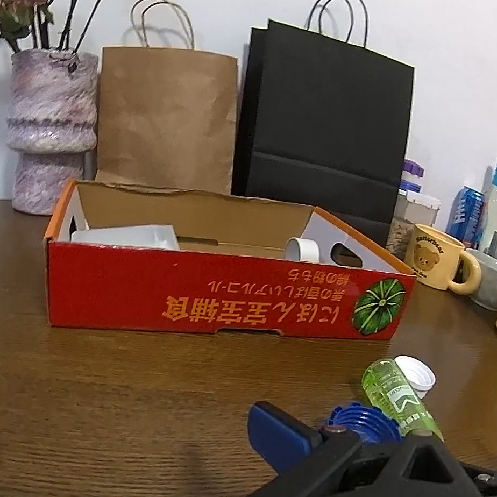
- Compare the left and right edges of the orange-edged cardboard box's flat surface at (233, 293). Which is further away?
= the right edge
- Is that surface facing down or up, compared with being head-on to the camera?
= down
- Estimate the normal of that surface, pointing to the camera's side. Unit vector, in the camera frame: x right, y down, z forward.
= (0.31, 0.41, -0.86)
